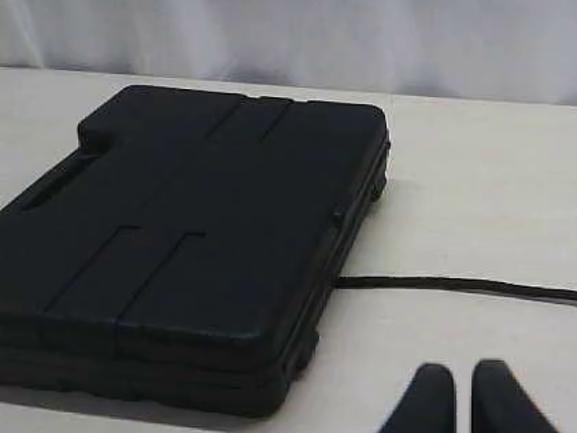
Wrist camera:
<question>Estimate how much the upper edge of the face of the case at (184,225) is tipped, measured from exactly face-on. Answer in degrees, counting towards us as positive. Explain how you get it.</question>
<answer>Normal (right, down, forward): (-0.10, -0.83, -0.55)
Result: -57</answer>
